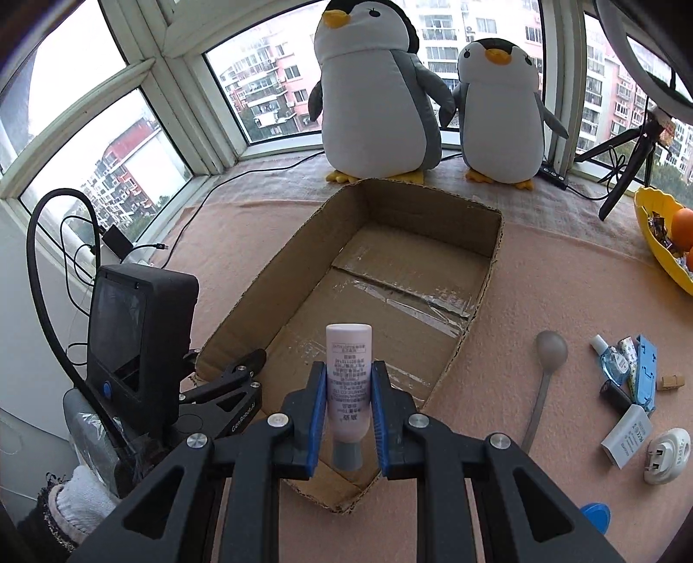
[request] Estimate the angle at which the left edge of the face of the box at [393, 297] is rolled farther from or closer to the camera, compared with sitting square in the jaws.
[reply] Farther by 14 deg.
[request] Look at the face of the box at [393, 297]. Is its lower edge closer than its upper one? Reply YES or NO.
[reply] YES
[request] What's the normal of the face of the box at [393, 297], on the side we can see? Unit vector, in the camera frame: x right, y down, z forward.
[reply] x=-0.25, y=-0.57, z=-0.78
